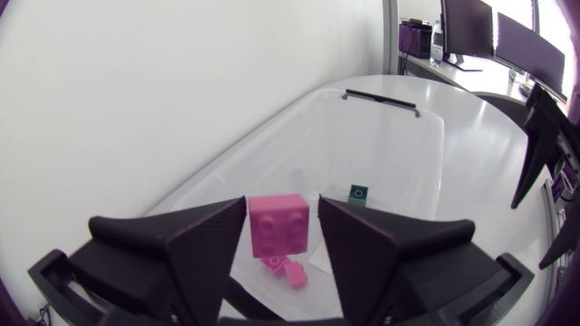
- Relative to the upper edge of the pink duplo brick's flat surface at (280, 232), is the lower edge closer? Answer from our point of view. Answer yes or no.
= no
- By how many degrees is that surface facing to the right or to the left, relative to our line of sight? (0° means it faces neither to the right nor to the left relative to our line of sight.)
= 6 degrees right
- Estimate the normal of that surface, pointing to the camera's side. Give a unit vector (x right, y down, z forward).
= x=0.14, y=0.14, z=-0.98
